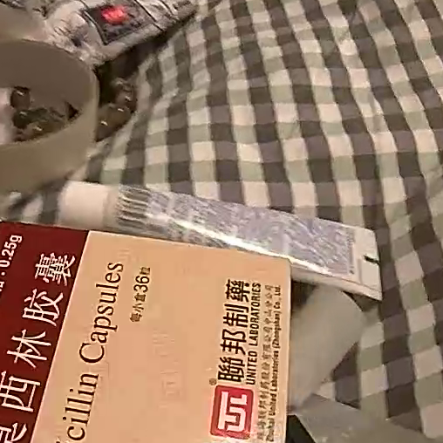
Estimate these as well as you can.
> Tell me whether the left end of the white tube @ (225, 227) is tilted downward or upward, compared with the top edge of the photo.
upward
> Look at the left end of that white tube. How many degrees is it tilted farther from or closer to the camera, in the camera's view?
closer to the camera by 7 deg
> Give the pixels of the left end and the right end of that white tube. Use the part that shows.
(61, 194) and (387, 266)
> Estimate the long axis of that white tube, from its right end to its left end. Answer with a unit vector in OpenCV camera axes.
(-0.97, -0.21, -0.11)
